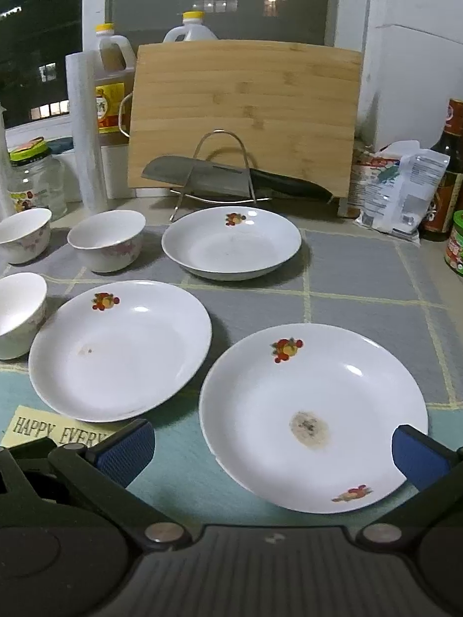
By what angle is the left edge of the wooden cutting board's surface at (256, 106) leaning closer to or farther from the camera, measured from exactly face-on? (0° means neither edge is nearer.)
3 degrees farther
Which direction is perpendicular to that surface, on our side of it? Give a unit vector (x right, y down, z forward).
(-0.11, 0.35, -0.93)
